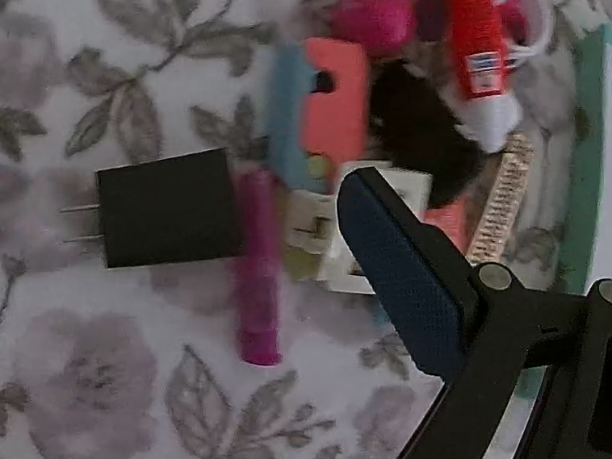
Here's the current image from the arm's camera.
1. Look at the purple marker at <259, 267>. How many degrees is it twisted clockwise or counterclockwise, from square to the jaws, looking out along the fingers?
1° clockwise
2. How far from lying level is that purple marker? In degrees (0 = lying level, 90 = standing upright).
5°
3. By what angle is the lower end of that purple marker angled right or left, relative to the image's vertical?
1° left
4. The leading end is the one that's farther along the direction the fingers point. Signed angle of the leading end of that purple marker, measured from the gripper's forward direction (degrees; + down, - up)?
-54
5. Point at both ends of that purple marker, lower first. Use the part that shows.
<256, 366> and <258, 167>
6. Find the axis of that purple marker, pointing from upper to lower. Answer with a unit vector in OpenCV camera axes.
x=0.04, y=1.00, z=0.05
